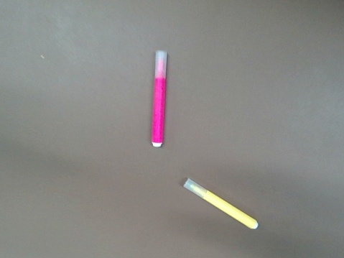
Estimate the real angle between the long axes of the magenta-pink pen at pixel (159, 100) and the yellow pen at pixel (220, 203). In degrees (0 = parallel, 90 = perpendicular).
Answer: 61 degrees.
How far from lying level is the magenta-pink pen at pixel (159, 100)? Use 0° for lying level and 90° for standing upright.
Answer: 1 degree.
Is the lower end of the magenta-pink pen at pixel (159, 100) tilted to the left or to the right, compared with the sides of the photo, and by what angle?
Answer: Left by 2 degrees.
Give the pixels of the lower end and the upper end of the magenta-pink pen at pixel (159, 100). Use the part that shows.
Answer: (157, 147) and (161, 51)
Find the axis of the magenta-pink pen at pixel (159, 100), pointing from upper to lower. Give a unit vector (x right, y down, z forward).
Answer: (-0.05, 0.99, 0.11)
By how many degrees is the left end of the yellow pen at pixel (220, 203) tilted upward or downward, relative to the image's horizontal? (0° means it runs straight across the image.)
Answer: Up by 32 degrees.
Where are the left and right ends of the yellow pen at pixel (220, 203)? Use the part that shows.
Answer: (185, 182) and (257, 226)
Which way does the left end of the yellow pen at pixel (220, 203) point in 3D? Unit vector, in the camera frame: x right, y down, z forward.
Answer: (-0.85, -0.53, 0.02)
